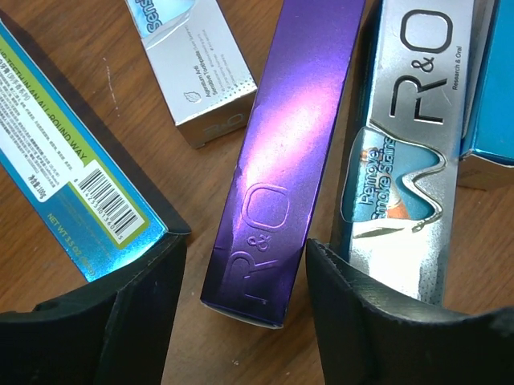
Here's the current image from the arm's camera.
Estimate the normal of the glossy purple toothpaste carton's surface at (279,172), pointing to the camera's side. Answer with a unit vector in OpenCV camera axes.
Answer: x=-0.05, y=-0.12, z=-0.99
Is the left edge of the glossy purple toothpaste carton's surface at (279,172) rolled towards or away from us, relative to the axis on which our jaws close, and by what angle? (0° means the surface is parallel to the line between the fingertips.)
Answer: Away from us by 3°
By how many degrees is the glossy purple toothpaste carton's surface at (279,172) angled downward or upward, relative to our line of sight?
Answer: Upward by 11°
